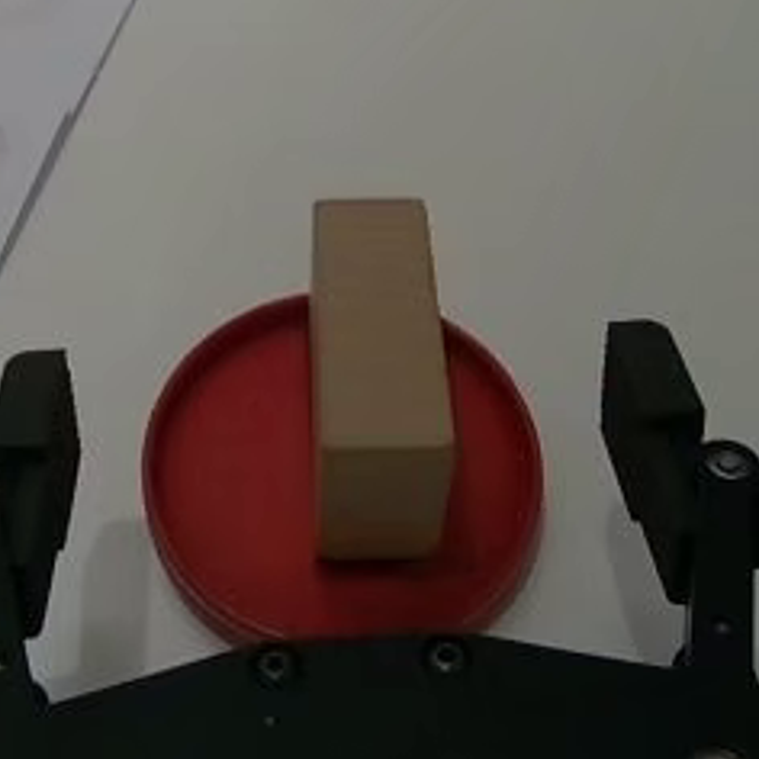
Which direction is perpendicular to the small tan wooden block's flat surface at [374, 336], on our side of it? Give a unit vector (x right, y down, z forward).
[0.04, -0.54, -0.84]
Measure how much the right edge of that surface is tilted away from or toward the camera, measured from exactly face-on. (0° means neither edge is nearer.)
Away by 3 degrees
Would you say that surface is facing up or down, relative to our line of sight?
Up
